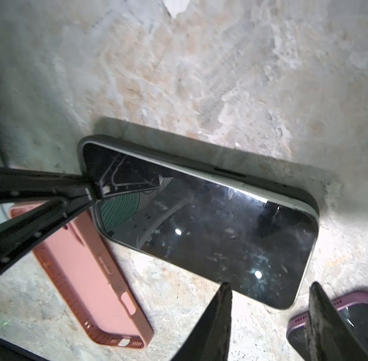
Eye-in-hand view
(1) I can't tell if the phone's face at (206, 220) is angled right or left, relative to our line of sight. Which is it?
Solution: left
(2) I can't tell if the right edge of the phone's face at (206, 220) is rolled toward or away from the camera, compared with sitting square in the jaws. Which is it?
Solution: toward the camera
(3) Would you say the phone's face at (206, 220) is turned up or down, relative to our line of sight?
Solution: down
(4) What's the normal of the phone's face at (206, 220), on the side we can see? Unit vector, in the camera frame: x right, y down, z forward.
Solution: (-0.55, 0.38, -0.74)
